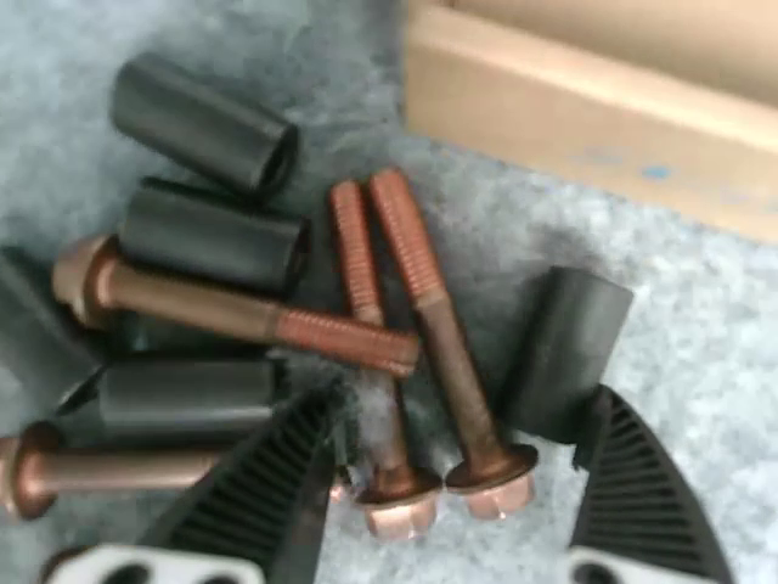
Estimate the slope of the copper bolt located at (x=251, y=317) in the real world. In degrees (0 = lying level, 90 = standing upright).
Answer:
2 degrees
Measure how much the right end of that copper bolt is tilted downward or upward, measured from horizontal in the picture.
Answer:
12 degrees down
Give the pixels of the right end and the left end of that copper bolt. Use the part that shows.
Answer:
(x=418, y=354) and (x=53, y=274)
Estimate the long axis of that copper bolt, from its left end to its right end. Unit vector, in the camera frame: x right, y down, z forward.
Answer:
(0.98, 0.21, -0.05)
